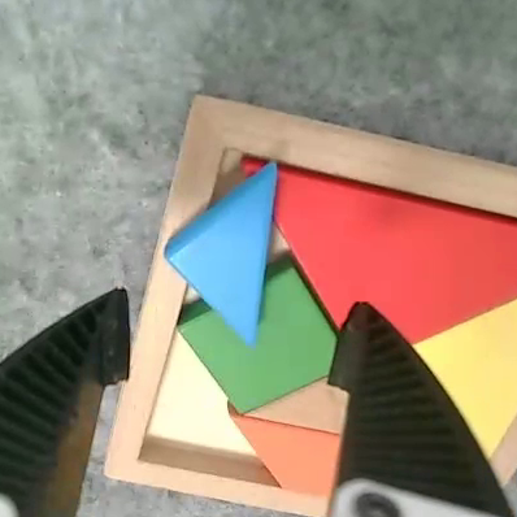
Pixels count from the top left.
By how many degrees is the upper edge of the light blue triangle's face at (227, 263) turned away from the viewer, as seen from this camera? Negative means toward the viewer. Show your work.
Normal (right, down, forward): x=0.14, y=0.43, z=-0.89
Result: -26

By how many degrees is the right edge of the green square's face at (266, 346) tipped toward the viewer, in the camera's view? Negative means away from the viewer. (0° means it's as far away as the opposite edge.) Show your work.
Normal (right, down, forward): x=0.10, y=0.44, z=-0.89
Result: -7

